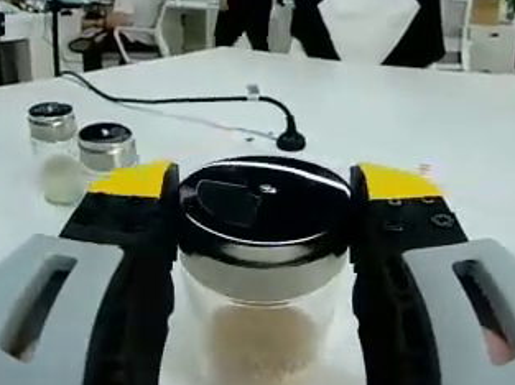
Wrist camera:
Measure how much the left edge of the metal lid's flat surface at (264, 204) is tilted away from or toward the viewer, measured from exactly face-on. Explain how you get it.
Normal (right, down, forward): x=0.02, y=-0.77, z=-0.63
Result: Toward by 2°.
